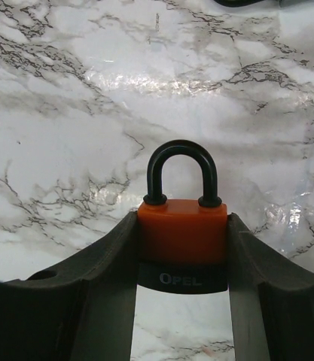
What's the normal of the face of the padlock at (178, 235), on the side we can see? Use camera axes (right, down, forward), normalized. (-0.20, 0.14, -0.97)
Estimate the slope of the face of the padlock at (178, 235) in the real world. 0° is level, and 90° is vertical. 5°.
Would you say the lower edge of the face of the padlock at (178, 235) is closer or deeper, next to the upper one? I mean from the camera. Deeper.
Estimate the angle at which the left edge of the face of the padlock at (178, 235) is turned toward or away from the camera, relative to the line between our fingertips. 4° away.
